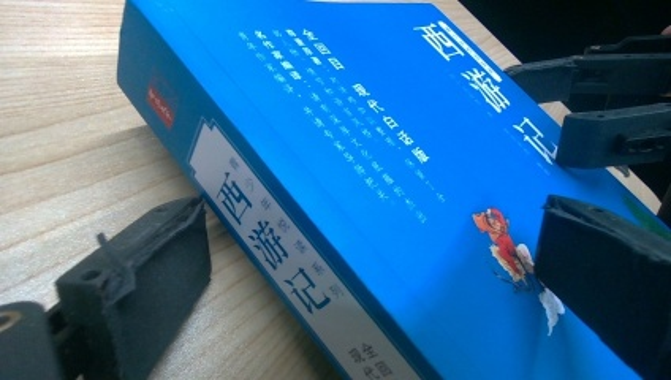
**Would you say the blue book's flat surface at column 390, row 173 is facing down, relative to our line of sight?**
Nope

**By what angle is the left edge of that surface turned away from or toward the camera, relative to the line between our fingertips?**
Toward the camera by 28 degrees

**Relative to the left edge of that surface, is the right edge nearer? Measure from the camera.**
Nope

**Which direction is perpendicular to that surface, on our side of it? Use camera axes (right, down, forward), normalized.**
[0.47, -0.52, -0.72]

